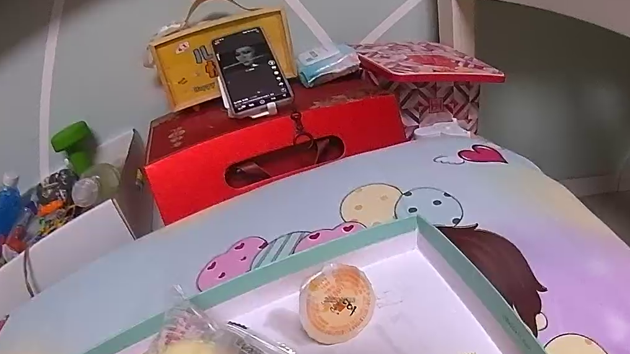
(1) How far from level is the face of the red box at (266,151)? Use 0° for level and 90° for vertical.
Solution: 68°.
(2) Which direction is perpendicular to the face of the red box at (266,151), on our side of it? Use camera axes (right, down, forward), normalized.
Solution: (0.25, 0.04, -0.97)
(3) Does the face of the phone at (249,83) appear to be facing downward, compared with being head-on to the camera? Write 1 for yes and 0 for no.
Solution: 0
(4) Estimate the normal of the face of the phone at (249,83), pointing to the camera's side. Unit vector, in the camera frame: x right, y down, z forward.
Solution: (0.00, -0.42, -0.91)
